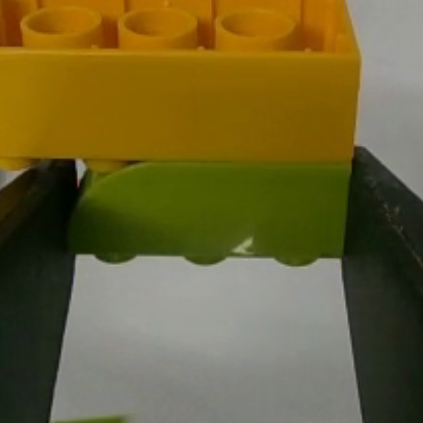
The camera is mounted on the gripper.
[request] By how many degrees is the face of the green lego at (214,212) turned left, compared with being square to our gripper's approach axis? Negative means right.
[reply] 2
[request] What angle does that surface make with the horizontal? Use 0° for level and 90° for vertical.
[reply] 40 degrees
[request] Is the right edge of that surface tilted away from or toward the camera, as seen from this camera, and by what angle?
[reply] Toward by 4 degrees
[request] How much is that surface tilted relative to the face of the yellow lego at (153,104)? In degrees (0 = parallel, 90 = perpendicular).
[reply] 3 degrees
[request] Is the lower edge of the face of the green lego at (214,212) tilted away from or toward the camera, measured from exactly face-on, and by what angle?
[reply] Away by 37 degrees
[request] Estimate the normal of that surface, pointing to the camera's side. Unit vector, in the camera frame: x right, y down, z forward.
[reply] [-0.06, 0.60, -0.80]
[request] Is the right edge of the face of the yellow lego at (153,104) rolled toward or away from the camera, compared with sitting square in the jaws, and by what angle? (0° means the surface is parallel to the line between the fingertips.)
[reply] Toward by 2 degrees
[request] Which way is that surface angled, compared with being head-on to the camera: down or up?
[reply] Down
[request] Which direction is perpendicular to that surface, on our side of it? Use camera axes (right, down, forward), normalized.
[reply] [-0.06, 0.64, -0.76]
